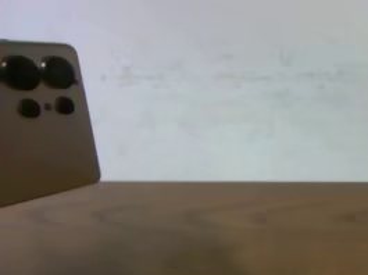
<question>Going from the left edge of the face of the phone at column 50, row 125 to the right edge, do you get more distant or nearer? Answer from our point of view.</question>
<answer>More distant</answer>
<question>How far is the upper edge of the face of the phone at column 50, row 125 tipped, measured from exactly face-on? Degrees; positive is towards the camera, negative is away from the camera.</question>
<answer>2</answer>
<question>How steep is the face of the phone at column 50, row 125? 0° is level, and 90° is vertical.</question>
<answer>90°</answer>
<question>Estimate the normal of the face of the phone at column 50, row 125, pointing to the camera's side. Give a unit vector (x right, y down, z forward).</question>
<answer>[0.66, 0.05, -0.75]</answer>
